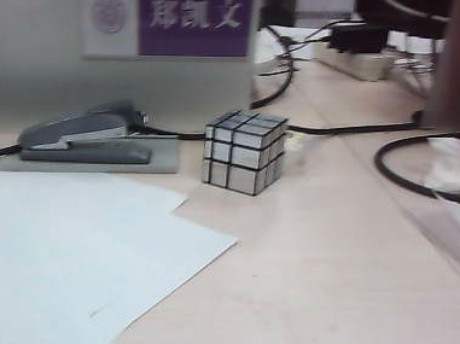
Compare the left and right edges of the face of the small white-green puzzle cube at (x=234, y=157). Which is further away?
Left.
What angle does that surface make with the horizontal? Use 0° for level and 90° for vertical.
88 degrees.
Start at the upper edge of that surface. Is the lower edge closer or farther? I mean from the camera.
Farther.
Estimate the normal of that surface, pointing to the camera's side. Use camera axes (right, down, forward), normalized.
(-0.45, 0.30, -0.84)
